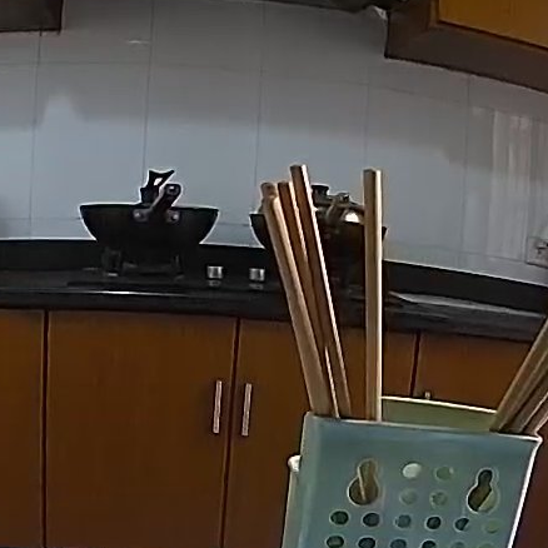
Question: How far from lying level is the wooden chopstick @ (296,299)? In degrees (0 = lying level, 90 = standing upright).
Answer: 61°

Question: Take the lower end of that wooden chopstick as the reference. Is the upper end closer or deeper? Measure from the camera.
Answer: Closer

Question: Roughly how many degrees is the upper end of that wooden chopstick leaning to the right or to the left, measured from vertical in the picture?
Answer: 14° to the left

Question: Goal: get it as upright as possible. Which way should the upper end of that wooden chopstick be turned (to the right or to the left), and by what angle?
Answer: Turn it 19° to the right

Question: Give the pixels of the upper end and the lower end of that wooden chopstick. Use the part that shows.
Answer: (265,183) and (324,417)

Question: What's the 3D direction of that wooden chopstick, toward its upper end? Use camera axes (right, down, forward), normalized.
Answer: [-0.23, -0.89, -0.40]

